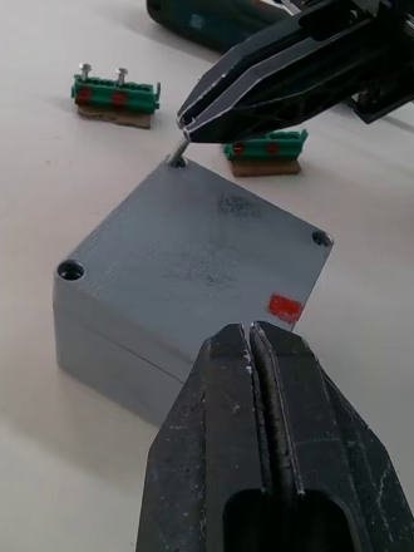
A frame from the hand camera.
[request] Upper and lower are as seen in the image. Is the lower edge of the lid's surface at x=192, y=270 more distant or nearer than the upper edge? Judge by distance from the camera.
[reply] nearer
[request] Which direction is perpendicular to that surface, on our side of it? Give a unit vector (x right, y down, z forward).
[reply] [0.25, -0.59, -0.77]
